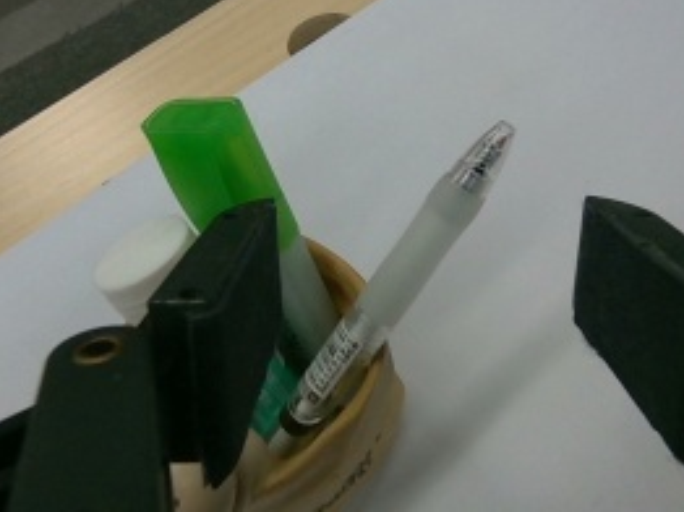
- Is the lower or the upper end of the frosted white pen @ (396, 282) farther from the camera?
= Lower.
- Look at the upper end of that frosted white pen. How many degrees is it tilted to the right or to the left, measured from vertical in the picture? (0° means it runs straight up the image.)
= Right by 36 deg.
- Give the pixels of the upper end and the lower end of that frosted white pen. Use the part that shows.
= (509, 126) and (273, 449)
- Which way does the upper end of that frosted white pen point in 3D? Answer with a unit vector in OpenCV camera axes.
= [0.51, -0.76, -0.41]
